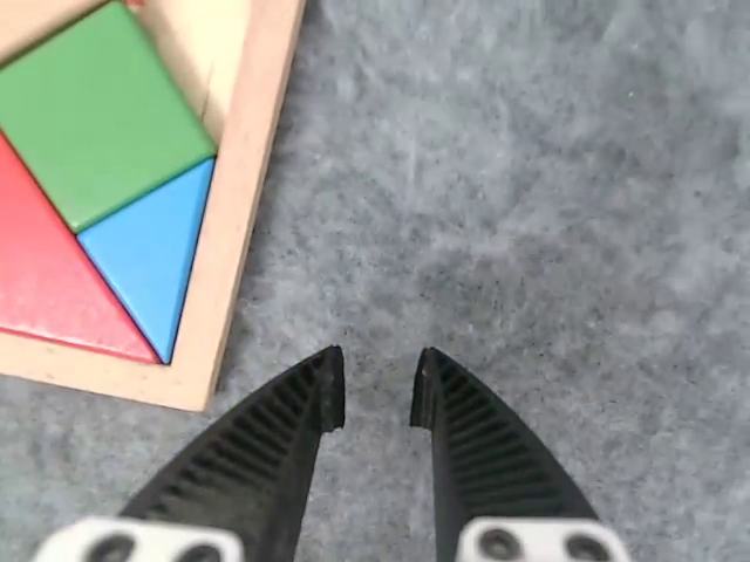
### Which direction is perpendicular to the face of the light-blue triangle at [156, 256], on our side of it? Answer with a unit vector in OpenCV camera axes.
(0.10, 0.16, -0.98)

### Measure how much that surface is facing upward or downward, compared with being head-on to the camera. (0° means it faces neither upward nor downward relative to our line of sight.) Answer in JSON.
{"direction": "down", "degrees": 7}

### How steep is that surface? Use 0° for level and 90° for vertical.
1 degree

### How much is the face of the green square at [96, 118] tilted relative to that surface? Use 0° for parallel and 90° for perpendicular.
1 degree

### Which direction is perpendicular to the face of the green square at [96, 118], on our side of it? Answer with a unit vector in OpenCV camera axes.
(0.08, 0.16, -0.98)

